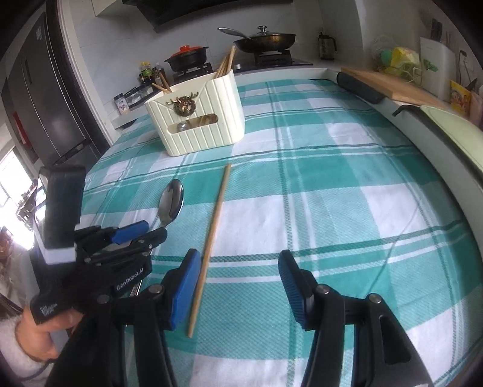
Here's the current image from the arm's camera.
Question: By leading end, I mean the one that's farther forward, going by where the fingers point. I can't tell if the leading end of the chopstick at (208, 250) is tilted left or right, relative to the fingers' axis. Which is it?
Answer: Right.

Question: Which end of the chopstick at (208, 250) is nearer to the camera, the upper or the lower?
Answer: The lower end.

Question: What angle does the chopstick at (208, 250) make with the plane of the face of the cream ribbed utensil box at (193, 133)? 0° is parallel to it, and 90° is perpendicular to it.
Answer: 85 degrees.

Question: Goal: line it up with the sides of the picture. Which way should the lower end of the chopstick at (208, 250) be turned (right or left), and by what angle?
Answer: Turn it right by 13 degrees.

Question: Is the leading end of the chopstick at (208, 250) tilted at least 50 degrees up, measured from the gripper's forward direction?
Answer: No.

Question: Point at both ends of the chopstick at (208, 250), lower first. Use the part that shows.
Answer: (189, 337) and (229, 163)

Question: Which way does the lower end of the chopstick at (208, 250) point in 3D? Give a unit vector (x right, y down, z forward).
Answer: [-0.11, 0.71, -0.69]

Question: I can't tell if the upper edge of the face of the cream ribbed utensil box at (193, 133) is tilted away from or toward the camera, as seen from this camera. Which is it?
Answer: Toward the camera.

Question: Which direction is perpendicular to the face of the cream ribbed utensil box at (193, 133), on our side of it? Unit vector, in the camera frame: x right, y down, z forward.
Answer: [-0.03, 0.72, -0.70]

